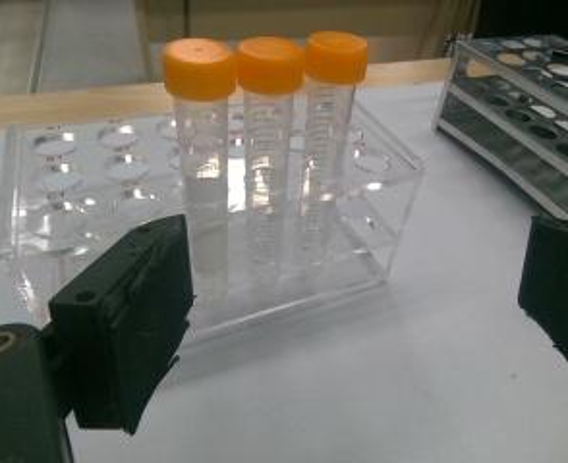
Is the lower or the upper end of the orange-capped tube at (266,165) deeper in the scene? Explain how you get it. Ends: upper (270,36); lower (263,284)
Axis, lower to upper (right, down, forward): (0.05, -0.73, -0.69)
Result: Lower.
